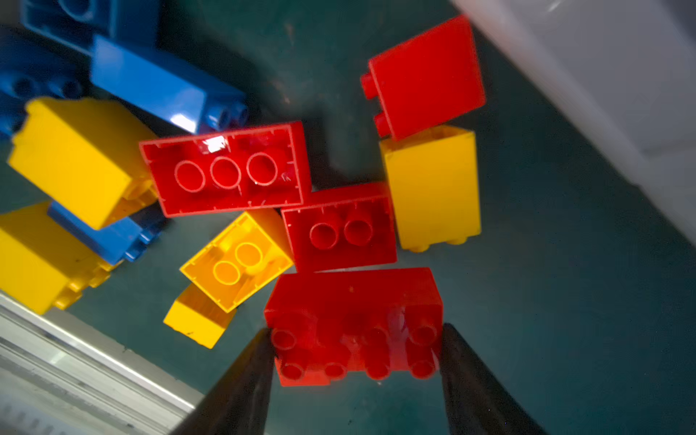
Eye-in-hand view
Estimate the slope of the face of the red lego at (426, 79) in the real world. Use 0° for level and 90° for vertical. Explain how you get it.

Normal (right, down, forward): x=-0.03, y=0.40, z=-0.92
Up: x=-0.04, y=0.40, z=-0.92
Result: 0°.

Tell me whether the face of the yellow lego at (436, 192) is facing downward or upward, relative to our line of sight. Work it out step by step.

Normal (right, down, forward): x=-0.01, y=0.38, z=-0.92
Result: Down.

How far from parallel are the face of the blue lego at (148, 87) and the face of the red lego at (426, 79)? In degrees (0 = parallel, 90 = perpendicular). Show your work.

Normal (right, down, forward): x=-0.04, y=0.41, z=-0.91
Other normal: x=-0.03, y=0.40, z=-0.92
Result: 1°.

